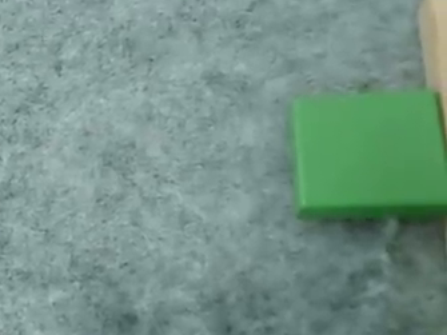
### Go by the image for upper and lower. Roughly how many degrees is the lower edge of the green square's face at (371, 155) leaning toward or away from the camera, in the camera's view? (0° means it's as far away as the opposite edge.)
27° toward

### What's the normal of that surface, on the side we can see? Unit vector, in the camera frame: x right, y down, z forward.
[0.02, -0.44, -0.90]

